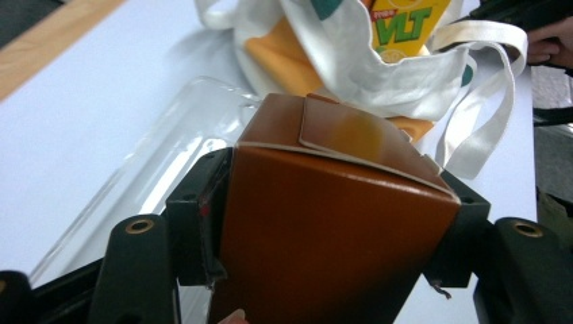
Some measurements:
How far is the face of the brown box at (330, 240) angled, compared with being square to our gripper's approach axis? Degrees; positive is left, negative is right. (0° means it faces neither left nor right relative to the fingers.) 5
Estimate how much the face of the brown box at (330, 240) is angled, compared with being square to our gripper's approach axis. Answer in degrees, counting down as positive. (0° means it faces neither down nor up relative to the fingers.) 4
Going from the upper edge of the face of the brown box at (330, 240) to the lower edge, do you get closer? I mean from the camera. No.
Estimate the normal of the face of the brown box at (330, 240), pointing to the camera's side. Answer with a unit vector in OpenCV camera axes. x=-0.08, y=0.38, z=-0.92
